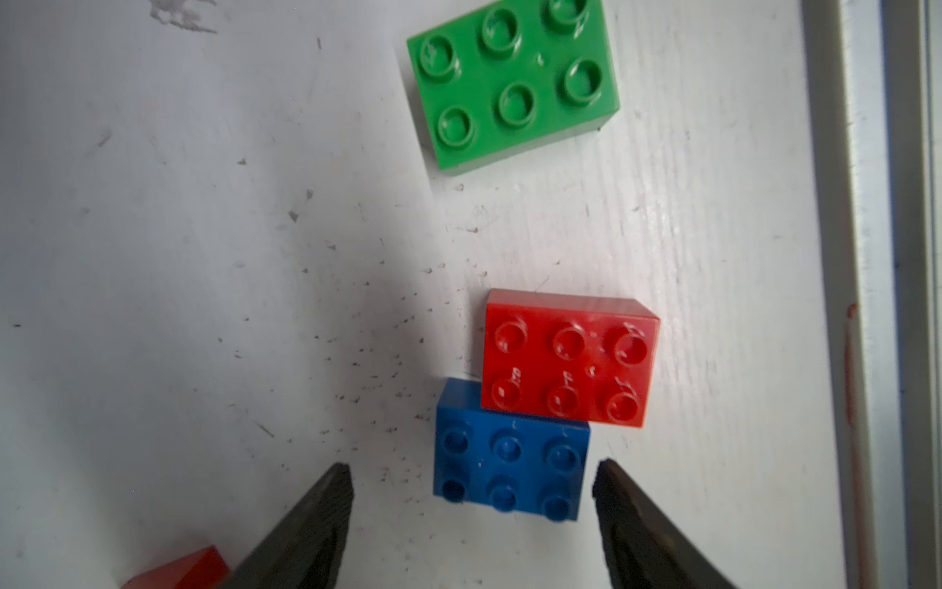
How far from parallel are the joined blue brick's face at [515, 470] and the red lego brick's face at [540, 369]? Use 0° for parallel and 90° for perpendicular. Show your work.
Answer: Normal (right, down, forward): [-0.15, 0.22, -0.96]
Other normal: [-0.18, 0.20, -0.96]
Result: 2 degrees
